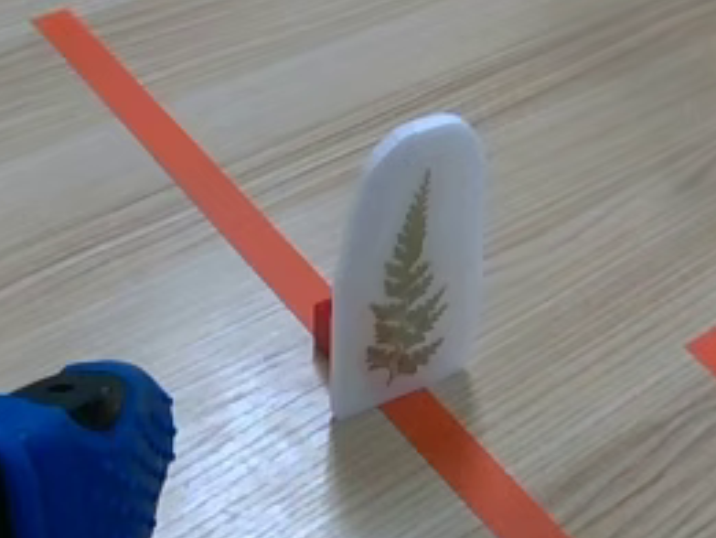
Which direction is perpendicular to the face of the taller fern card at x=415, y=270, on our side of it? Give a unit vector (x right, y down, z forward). (0.49, 0.66, -0.57)
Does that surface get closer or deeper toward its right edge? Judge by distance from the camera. deeper
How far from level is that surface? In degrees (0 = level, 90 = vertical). 89°
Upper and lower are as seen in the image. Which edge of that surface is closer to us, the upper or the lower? upper
